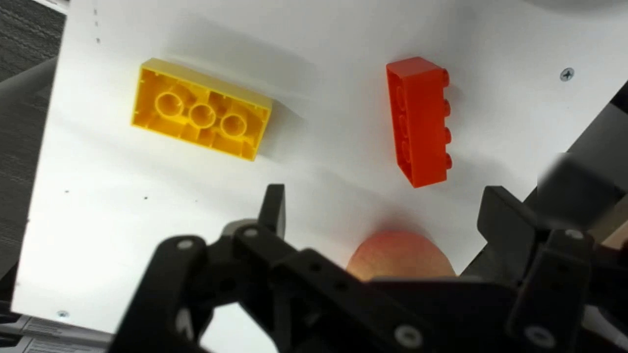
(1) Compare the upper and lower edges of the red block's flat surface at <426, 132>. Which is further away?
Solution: lower
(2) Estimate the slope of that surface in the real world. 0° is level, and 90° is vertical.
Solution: 3°
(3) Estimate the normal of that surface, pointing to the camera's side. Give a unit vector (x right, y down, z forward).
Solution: (0.05, 0.45, -0.89)
